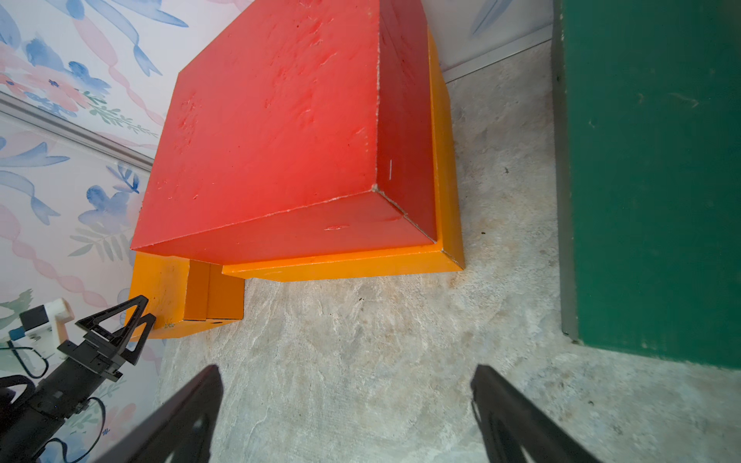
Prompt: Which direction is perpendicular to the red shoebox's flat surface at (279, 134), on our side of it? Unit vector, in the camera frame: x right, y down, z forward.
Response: [-0.50, -0.27, -0.82]

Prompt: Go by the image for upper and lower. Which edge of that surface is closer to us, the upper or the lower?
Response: The lower edge

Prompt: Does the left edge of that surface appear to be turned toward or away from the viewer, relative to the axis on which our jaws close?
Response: Away from the viewer

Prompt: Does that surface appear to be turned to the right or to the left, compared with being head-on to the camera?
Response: To the left

